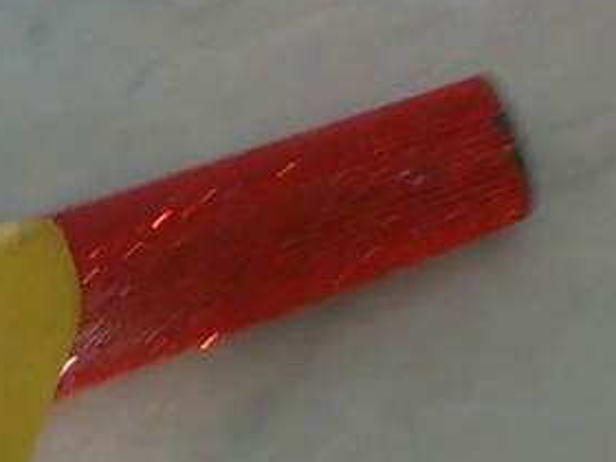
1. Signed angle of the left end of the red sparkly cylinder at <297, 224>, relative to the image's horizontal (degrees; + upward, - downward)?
-20
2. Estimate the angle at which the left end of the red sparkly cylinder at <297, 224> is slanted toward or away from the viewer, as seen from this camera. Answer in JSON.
{"direction": "away", "degrees": 3}
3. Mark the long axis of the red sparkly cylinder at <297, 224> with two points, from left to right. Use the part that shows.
<40, 315> and <517, 145>
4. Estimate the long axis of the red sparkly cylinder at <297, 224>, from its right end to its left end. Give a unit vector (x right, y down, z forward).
x=-0.95, y=0.31, z=0.04
